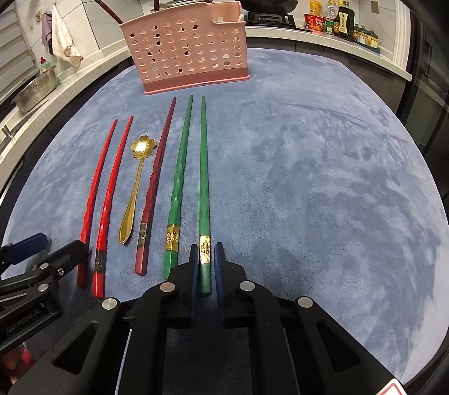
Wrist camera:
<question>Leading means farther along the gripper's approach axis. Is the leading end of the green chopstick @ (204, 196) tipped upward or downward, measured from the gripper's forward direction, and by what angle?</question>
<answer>43 degrees up</answer>
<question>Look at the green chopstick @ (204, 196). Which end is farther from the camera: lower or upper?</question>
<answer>upper</answer>
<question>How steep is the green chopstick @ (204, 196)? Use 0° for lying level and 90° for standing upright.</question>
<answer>1 degree</answer>
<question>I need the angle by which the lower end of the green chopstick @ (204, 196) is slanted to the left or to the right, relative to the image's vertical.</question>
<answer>1 degree right</answer>
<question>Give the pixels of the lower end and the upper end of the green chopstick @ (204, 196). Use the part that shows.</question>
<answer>(205, 295) and (203, 96)</answer>
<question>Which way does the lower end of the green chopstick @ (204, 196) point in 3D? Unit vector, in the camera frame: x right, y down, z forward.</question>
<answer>[0.07, 0.83, -0.55]</answer>
